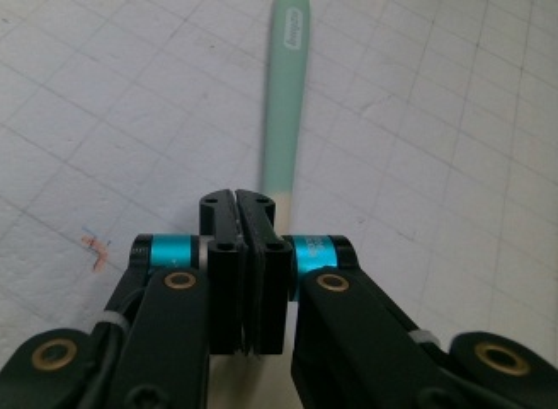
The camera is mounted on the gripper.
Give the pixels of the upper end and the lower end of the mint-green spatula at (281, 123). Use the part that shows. (292, 0) and (272, 232)
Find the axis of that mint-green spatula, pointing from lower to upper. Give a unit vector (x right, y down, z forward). (0.08, -0.91, 0.41)
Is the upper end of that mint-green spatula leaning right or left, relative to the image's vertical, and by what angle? Right by 5°
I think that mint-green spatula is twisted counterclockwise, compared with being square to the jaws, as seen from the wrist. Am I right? Nope
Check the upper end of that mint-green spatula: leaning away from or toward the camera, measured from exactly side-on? Away
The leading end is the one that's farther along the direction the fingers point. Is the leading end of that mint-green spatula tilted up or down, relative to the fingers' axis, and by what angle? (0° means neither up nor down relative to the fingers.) Up by 49°
